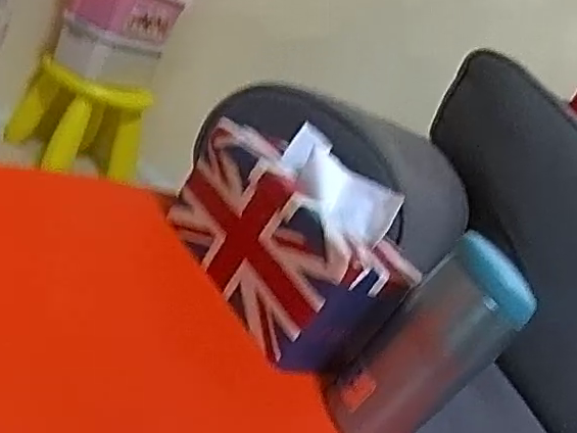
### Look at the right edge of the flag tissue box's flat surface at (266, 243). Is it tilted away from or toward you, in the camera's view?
Toward

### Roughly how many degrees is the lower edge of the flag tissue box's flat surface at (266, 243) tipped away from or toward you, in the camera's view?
Toward by 10°

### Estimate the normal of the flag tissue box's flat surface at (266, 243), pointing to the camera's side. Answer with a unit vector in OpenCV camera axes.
[-0.62, -0.16, -0.77]

